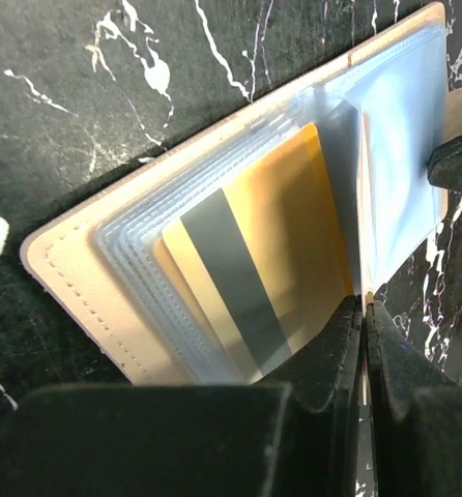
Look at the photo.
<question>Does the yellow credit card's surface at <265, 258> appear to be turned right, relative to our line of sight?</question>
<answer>Yes</answer>
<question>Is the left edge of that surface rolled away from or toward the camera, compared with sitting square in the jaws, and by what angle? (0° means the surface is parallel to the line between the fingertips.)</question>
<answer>52° toward</answer>
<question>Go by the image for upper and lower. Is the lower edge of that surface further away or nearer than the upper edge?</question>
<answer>Further away</answer>
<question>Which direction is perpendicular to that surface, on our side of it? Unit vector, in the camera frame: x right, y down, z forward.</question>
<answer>(0.59, 0.28, -0.75)</answer>
